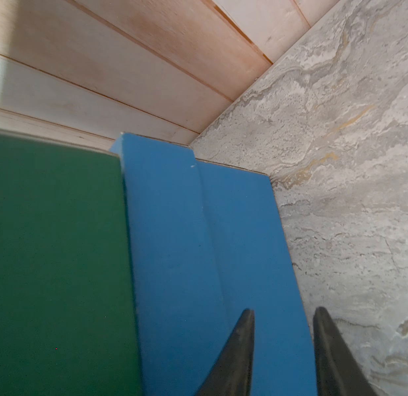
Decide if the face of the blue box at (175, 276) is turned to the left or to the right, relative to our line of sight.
right
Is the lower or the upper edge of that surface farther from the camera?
upper
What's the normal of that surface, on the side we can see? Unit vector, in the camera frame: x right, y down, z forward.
x=0.57, y=-0.36, z=-0.74
